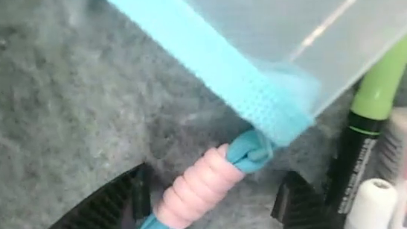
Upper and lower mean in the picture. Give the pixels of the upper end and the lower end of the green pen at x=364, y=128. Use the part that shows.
x=400, y=35 and x=329, y=213
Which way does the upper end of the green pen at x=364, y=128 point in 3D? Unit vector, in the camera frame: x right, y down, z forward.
(0.20, -0.93, -0.32)
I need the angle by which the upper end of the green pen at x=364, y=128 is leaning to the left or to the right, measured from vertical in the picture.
22° right
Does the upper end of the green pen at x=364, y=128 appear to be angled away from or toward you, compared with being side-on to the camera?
toward
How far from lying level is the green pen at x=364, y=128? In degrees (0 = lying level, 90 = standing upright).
3°
